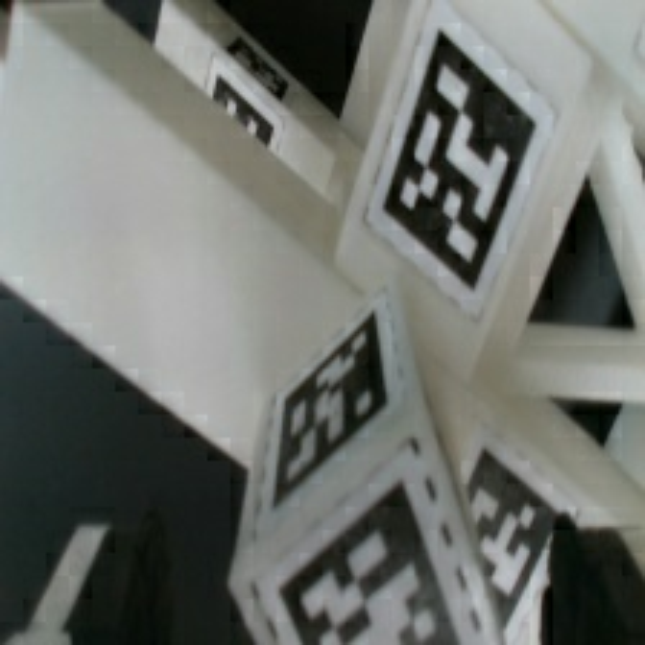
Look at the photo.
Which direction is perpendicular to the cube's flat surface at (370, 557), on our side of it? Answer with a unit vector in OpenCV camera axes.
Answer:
x=-0.03, y=0.37, z=-0.93
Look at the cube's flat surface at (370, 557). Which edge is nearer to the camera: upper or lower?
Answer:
the upper edge
